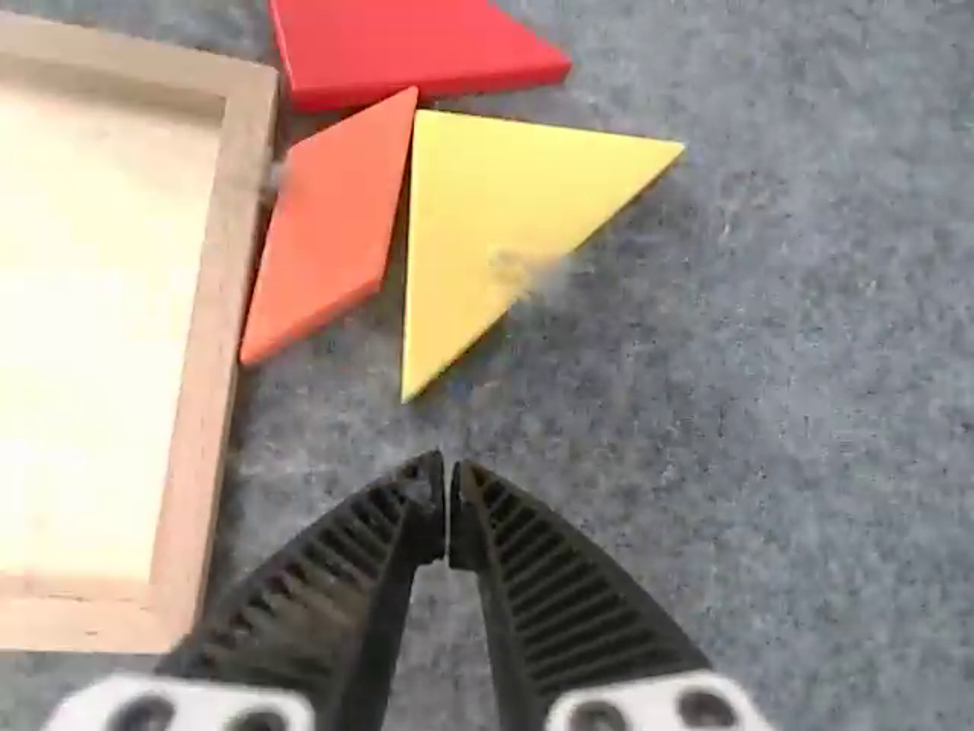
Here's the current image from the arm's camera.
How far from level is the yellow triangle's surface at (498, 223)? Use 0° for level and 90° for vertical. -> 2 degrees
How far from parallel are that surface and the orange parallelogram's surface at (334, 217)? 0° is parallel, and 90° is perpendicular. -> 3 degrees
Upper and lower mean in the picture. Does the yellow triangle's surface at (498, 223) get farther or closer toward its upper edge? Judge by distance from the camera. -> Farther
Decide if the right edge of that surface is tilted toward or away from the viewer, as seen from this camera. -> Away from the viewer
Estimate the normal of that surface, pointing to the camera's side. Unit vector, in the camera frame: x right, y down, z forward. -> x=0.22, y=-0.20, z=-0.96
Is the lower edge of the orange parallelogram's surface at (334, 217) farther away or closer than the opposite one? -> Closer
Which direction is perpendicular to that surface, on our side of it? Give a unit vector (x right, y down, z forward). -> x=0.22, y=-0.26, z=-0.94
